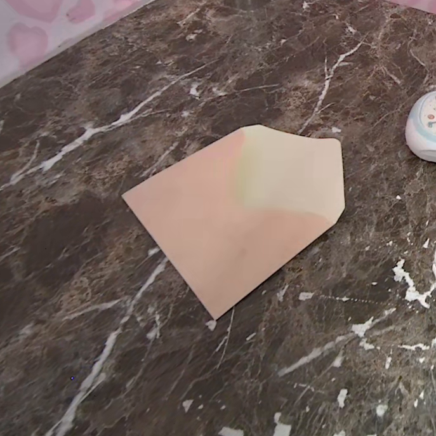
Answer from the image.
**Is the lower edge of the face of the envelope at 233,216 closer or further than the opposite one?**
closer

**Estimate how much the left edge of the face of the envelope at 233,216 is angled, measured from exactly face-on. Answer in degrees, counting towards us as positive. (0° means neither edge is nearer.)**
-19

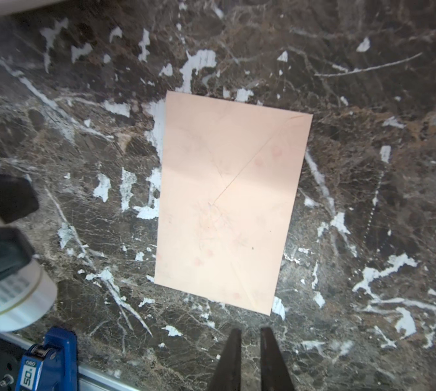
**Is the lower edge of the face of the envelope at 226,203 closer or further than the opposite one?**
further

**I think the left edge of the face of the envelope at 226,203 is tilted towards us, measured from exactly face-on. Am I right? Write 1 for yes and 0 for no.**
0

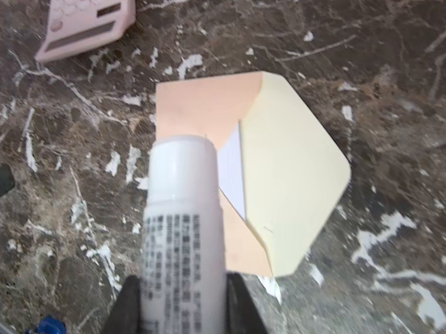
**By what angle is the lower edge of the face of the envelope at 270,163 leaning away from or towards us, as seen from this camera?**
away by 3°

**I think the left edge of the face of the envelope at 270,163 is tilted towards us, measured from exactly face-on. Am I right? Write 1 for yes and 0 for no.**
0

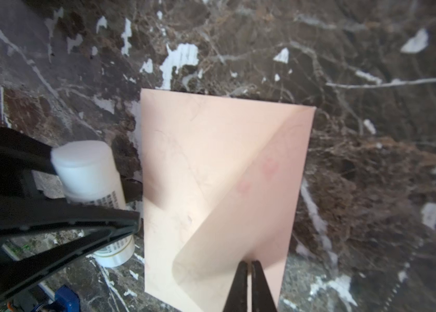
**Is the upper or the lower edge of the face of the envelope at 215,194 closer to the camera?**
upper

